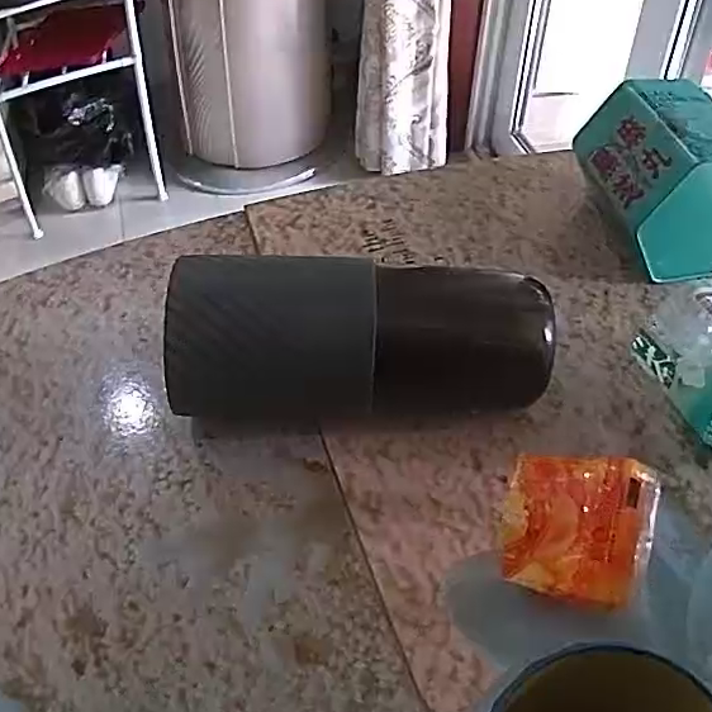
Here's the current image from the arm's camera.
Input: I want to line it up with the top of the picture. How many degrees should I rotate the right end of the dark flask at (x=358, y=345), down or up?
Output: 0 degrees
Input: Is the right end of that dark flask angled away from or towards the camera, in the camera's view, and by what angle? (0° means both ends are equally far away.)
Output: 6 degrees away
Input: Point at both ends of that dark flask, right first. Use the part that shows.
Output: (x=556, y=350) and (x=162, y=348)
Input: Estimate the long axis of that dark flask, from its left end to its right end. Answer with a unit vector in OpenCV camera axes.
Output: (0.99, 0.01, 0.10)
